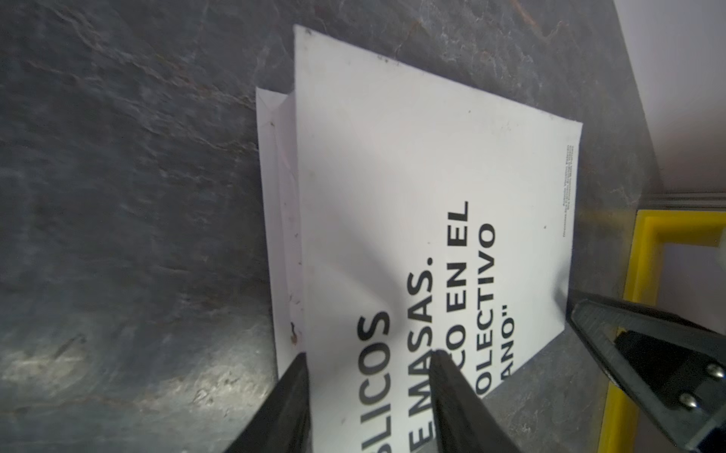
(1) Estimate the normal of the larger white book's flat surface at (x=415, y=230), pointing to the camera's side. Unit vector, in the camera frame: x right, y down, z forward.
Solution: [0.54, 0.06, -0.84]
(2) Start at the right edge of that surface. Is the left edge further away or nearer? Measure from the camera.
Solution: nearer
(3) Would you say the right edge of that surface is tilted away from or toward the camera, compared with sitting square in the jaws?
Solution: away from the camera
